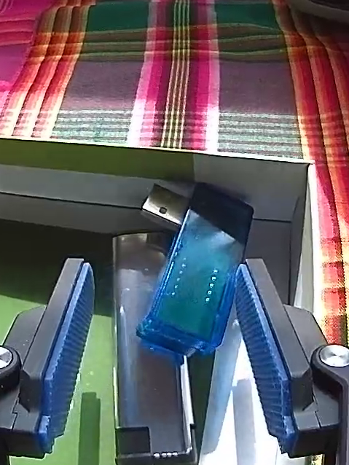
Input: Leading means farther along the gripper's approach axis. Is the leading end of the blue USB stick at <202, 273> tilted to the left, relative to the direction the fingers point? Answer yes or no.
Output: No
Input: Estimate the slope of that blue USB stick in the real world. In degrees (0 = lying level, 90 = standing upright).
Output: 5°
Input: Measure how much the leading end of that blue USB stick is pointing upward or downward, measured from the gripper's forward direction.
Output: 31° upward
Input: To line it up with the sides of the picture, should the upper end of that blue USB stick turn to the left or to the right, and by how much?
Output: Turn it 16° to the left
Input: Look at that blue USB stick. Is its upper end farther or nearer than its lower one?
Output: Farther
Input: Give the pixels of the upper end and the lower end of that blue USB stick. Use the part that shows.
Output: <224, 190> and <178, 355>
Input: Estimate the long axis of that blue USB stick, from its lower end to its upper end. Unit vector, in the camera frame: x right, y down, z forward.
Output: (0.27, -0.79, 0.56)
